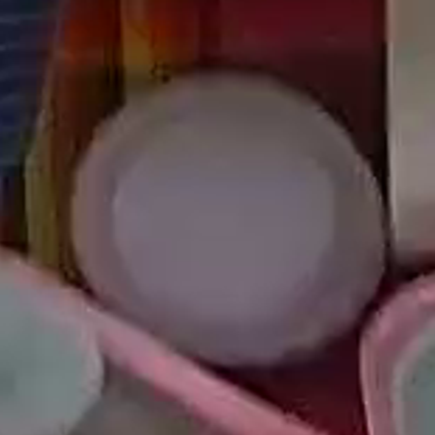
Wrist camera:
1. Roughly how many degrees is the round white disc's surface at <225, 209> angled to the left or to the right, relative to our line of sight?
Left by 7°.
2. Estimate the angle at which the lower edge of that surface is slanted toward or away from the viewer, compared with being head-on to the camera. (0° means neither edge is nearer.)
Toward by 3°.
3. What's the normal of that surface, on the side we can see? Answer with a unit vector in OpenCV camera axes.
(-0.13, -0.05, -0.99)
